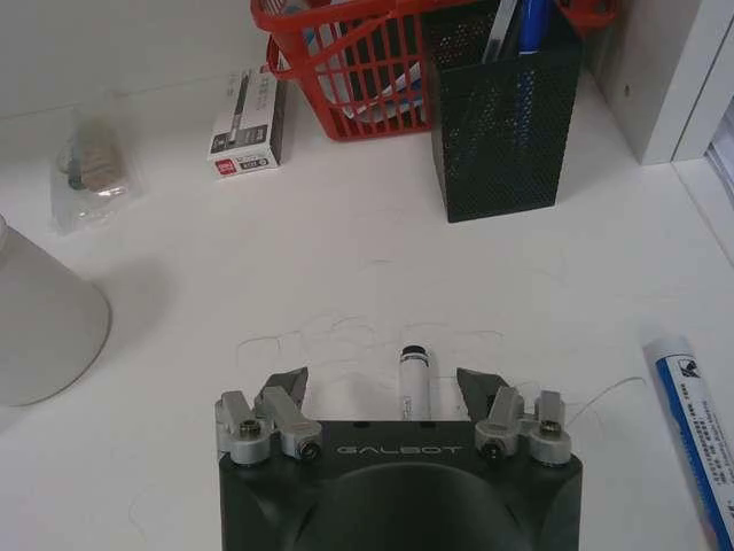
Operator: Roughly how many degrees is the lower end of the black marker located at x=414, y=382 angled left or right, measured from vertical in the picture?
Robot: Right by 3°
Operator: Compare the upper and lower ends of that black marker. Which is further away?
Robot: The upper end
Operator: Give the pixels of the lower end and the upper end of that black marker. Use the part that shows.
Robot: x=416, y=420 and x=412, y=344
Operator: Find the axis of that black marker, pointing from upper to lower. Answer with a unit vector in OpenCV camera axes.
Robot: x=0.01, y=0.87, z=-0.49
